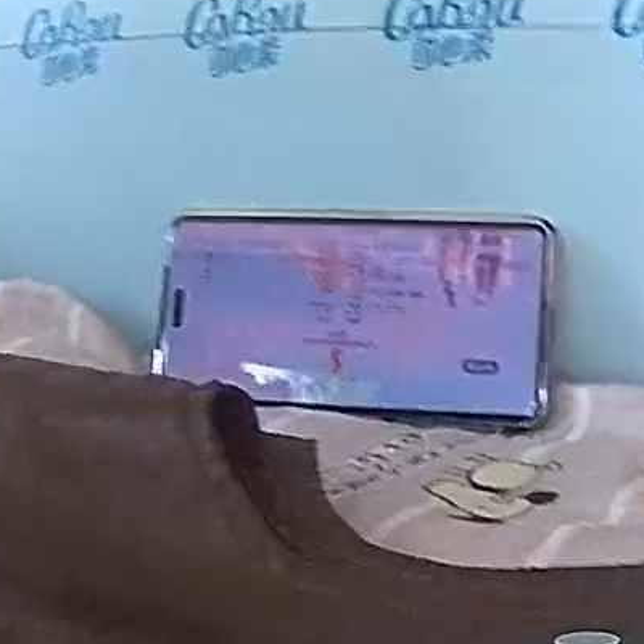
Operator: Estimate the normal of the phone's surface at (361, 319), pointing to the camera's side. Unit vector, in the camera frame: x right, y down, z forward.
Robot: (-0.39, -0.15, -0.91)
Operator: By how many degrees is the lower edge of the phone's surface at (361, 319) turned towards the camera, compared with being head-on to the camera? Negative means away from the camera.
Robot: 9
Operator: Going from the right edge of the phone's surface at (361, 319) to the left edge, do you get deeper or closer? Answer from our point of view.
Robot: Deeper
